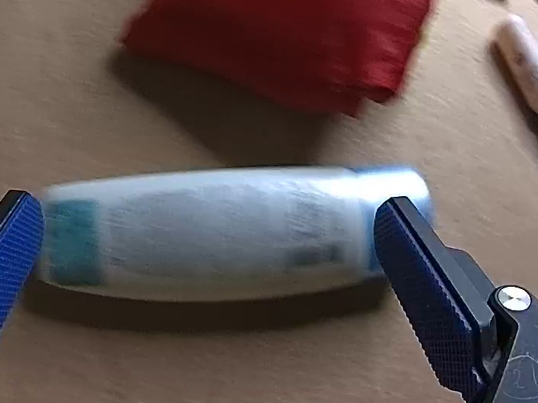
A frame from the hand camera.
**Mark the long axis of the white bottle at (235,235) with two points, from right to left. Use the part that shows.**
(431,207) and (37,243)

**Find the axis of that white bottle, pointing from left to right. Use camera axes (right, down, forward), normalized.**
x=0.98, y=-0.09, z=0.17

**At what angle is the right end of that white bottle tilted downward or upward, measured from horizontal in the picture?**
Upward by 5°.

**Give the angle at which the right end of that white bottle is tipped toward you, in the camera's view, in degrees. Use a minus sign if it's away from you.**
-6

